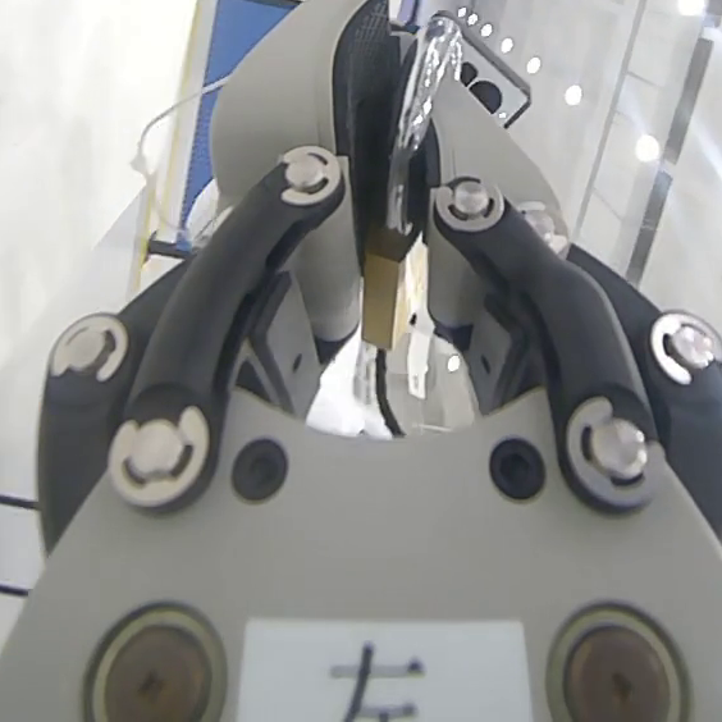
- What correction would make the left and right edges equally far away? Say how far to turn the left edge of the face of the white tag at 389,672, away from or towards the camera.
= Turn it towards the camera by 2 deg
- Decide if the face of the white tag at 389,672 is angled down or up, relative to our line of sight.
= Up
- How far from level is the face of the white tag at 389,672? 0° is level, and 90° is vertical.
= 74 deg
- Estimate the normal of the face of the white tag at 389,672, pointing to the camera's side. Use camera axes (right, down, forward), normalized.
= x=-0.07, y=-0.48, z=-0.87
